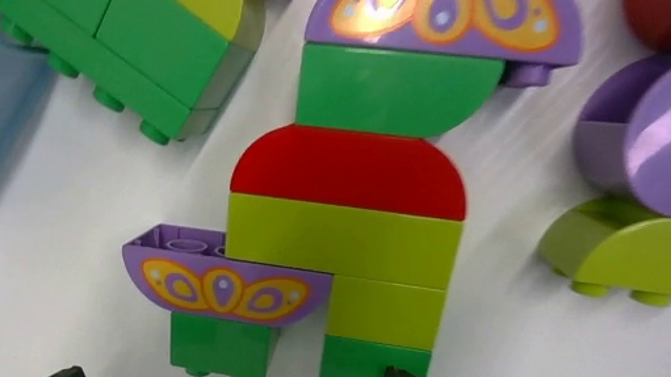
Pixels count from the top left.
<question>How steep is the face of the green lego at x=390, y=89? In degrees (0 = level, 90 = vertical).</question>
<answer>4 deg</answer>
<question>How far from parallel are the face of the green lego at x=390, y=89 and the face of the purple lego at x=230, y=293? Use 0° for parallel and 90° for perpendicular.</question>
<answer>5 deg</answer>
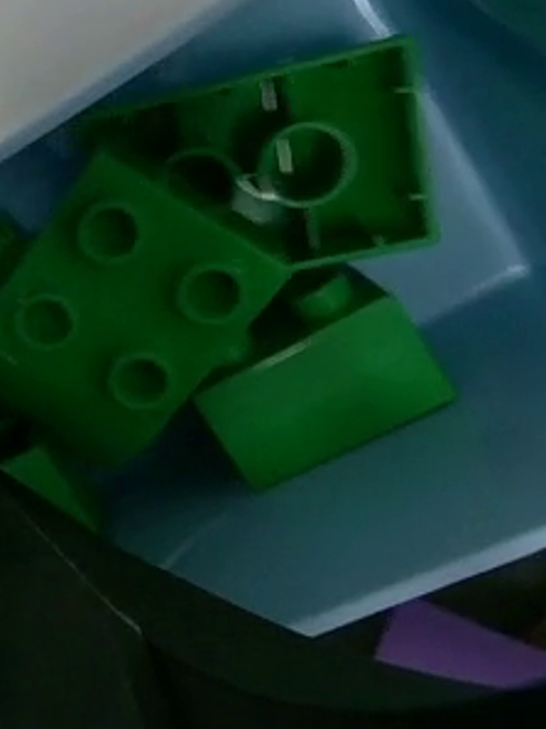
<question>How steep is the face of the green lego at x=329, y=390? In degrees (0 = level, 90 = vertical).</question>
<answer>9 deg</answer>
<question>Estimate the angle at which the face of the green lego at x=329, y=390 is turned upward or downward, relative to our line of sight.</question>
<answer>12 deg down</answer>
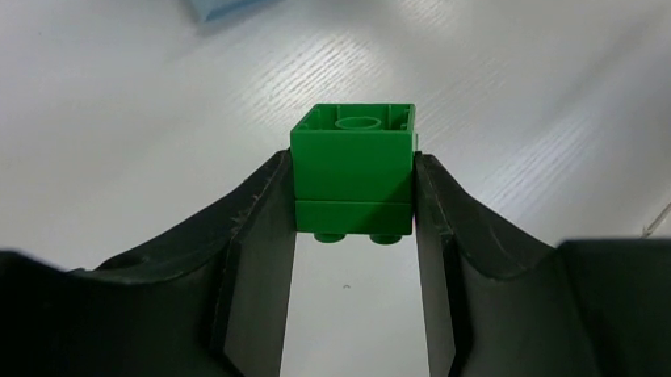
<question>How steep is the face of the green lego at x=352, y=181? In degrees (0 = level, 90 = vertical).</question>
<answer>30 deg</answer>
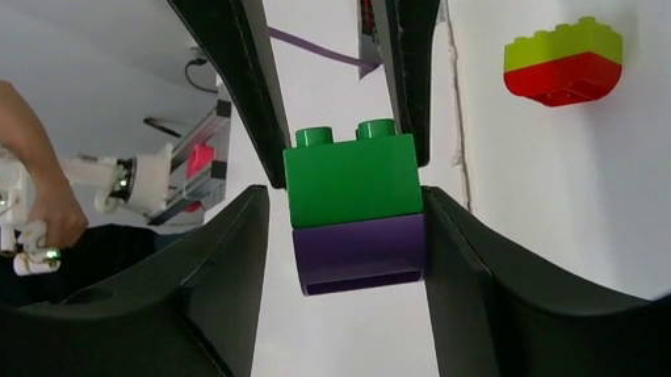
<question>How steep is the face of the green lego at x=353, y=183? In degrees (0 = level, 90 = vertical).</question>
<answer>58 deg</answer>
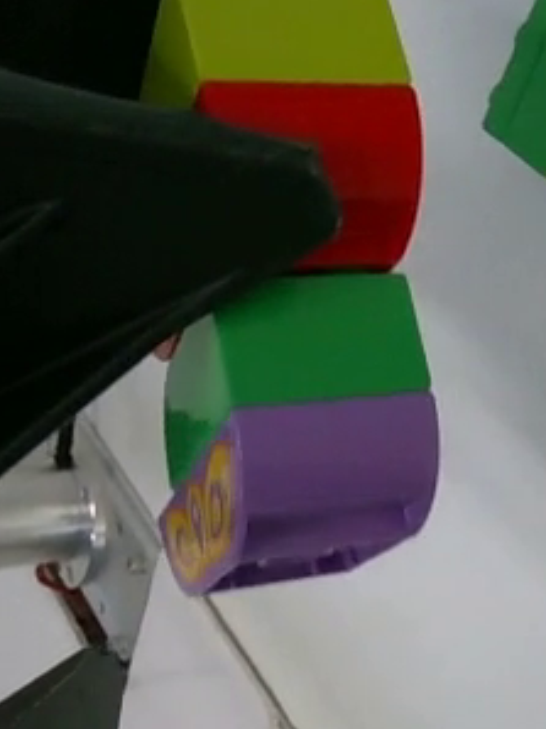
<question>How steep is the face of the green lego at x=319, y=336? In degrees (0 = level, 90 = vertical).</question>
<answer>72 deg</answer>
